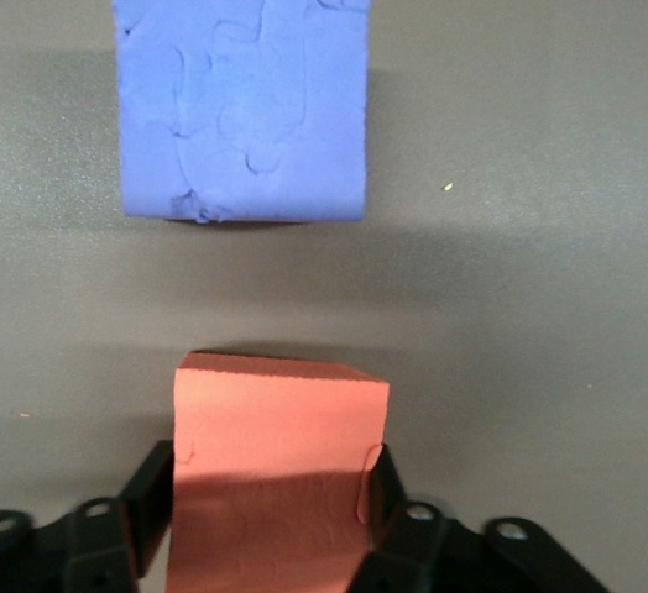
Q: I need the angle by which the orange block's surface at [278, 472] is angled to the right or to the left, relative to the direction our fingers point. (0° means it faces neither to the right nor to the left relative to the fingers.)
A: 7 degrees to the right
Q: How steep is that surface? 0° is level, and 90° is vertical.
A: 2 degrees
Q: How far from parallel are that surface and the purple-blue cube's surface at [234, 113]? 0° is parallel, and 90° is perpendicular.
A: 2 degrees
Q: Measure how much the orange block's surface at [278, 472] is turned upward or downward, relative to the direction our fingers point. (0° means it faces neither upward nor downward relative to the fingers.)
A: 2 degrees downward
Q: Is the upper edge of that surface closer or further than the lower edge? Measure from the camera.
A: Closer
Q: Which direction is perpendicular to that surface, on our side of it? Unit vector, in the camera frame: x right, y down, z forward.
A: [0.17, 0.10, -0.98]
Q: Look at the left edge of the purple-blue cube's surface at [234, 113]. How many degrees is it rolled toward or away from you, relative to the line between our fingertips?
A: 8 degrees toward me
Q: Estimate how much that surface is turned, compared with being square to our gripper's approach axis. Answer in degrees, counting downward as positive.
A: 4
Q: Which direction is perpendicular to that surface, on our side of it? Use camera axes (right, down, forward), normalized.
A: [0.18, 0.14, -0.97]
